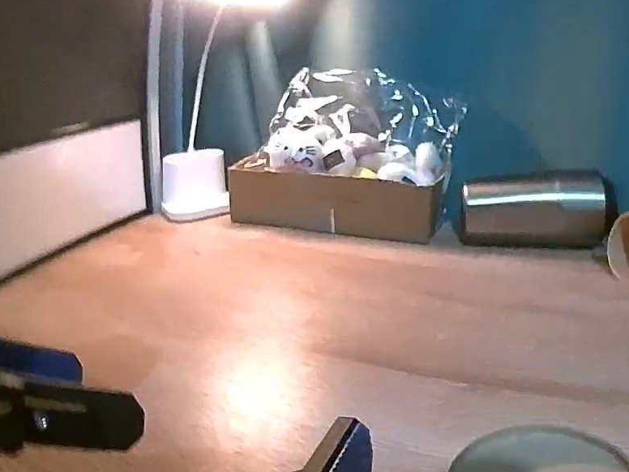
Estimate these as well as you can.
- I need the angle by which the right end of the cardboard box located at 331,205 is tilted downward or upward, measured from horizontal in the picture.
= 8 deg down
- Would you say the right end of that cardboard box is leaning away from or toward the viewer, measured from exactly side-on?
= toward
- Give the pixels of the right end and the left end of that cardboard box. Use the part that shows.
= 439,221 and 225,192
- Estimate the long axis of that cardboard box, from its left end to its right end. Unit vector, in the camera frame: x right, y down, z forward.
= (0.91, 0.14, -0.39)
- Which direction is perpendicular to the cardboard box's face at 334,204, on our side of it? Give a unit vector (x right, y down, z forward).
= (-0.42, 0.36, -0.84)
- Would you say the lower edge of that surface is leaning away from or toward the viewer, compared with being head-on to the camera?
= away
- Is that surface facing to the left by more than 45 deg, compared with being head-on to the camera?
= no
